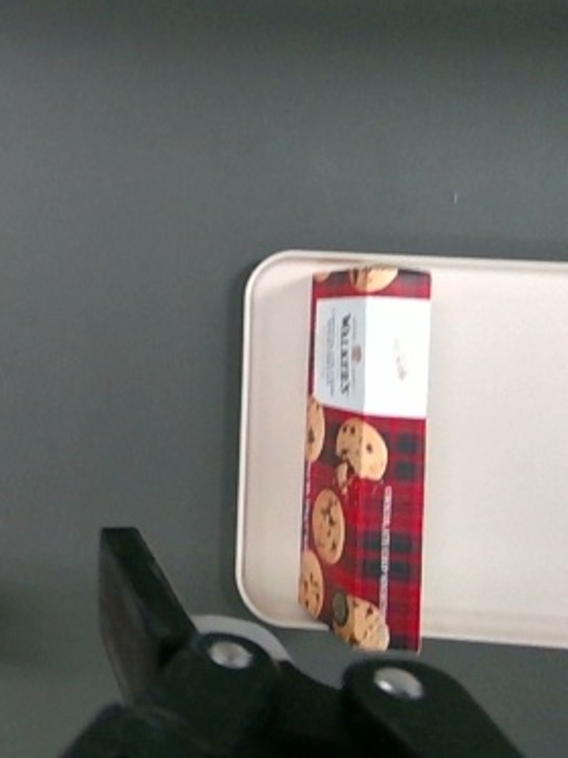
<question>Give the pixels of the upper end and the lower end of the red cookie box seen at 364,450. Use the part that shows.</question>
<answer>372,266 and 355,646</answer>
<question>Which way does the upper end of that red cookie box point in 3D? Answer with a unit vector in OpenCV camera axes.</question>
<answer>(0.07, -0.99, -0.08)</answer>
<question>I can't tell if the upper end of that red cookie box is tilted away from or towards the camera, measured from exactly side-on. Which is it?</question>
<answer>towards</answer>
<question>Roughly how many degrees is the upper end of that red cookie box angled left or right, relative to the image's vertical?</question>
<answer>right by 3°</answer>
